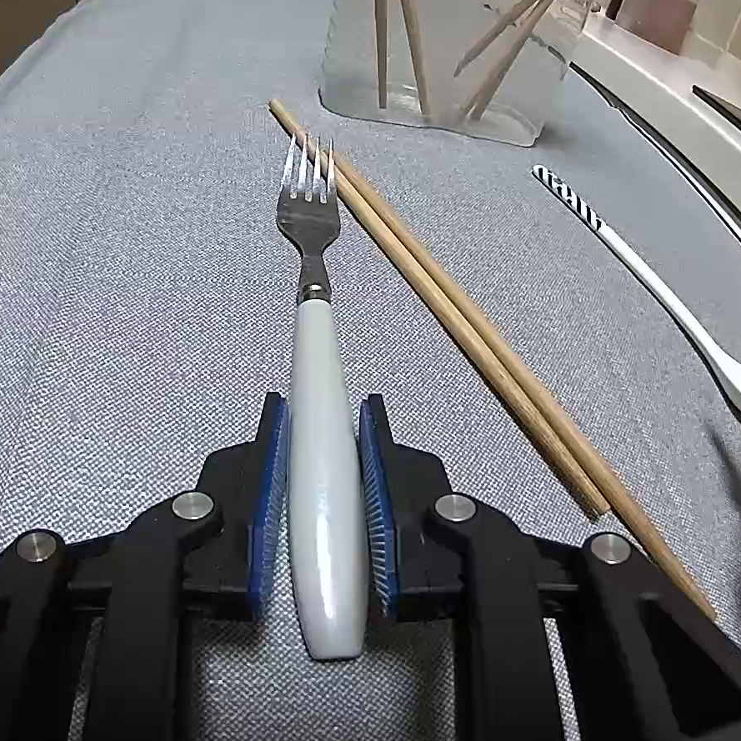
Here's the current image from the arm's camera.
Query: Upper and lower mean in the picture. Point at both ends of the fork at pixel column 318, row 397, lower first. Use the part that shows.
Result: column 335, row 659 and column 304, row 132
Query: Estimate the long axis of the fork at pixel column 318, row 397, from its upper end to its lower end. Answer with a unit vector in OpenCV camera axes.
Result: (0.12, 0.74, -0.66)
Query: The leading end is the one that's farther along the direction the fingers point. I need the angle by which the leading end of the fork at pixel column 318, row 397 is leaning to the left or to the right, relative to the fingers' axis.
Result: 3 deg left
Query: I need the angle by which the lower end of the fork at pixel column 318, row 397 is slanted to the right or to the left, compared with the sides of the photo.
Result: 3 deg right
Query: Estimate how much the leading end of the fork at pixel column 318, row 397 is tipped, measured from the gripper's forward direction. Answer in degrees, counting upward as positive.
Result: 23
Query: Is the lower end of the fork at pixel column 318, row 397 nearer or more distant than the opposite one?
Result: Nearer
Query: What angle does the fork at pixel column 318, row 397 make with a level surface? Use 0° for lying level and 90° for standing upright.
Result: 6 deg
